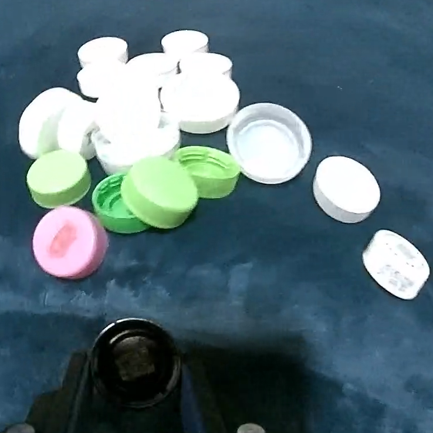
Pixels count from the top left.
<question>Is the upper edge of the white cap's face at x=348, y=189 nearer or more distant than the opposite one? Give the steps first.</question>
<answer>Normal (right, down, forward): [0.02, -0.49, -0.87]
Result: more distant</answer>
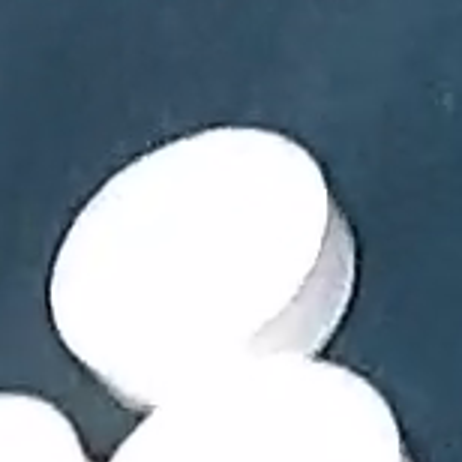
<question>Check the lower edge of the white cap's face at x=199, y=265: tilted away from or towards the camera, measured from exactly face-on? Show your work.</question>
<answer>Normal (right, down, forward): [-0.41, -0.55, -0.73]
Result: towards the camera</answer>
